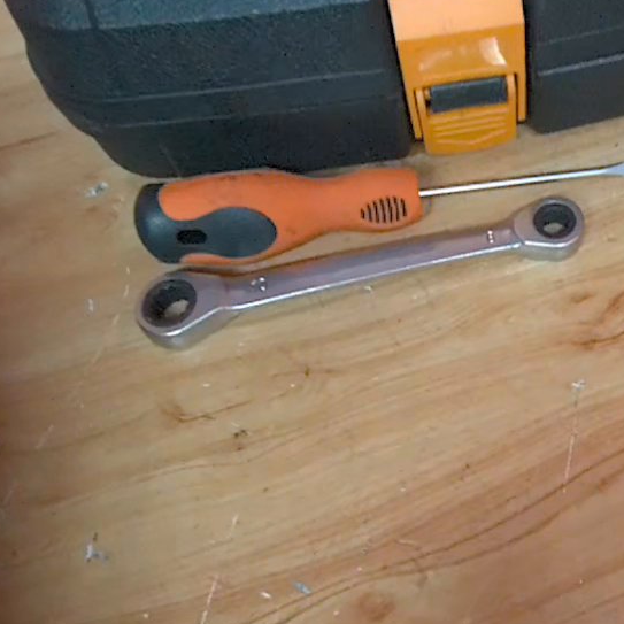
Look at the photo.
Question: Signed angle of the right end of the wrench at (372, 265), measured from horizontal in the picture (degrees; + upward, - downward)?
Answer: 12

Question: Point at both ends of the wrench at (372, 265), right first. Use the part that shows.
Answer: (584, 219) and (137, 317)

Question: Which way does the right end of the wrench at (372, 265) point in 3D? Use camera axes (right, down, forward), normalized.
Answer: (0.96, -0.23, -0.14)

